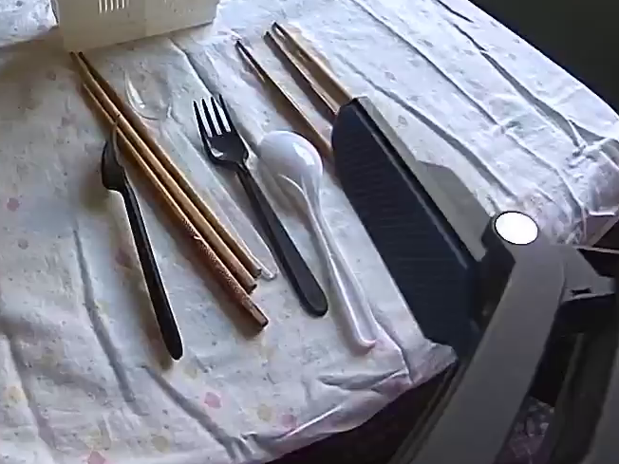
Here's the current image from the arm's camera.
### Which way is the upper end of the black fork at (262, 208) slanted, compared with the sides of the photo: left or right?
Left

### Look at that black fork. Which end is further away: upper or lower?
The upper end

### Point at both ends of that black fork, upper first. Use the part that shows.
(200, 99) and (322, 315)

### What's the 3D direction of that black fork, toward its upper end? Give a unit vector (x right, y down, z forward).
(-0.48, -0.77, 0.41)

